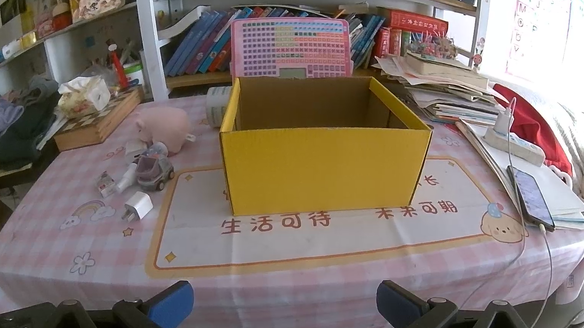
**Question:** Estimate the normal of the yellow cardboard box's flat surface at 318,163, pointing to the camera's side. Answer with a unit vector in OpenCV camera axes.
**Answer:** [0.10, 0.56, -0.82]

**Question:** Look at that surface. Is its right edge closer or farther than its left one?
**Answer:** Farther.

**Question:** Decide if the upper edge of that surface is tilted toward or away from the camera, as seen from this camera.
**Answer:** Toward.

